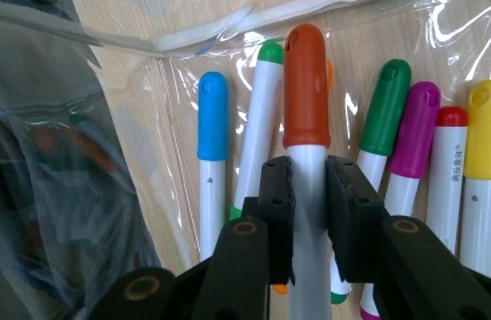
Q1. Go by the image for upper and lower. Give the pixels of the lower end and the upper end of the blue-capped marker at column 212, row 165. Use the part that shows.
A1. column 212, row 258 and column 212, row 72

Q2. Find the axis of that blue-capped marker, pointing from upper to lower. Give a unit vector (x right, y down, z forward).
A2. x=-0.03, y=0.98, z=0.21

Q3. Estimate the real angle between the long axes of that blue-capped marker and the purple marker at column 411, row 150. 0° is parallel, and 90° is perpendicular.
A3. 7°

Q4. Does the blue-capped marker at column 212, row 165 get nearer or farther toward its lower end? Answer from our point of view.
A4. Farther

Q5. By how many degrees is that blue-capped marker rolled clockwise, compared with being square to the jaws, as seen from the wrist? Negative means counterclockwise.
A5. 3

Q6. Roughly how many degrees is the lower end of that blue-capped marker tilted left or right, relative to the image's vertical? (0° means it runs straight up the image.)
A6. 0°

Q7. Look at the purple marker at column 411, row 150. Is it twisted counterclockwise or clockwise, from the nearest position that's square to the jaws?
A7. Clockwise

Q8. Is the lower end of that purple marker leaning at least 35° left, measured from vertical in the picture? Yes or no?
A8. No

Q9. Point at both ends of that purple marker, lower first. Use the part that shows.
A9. column 395, row 215 and column 428, row 81

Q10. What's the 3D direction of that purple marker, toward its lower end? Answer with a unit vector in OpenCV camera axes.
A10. x=-0.15, y=0.97, z=0.18

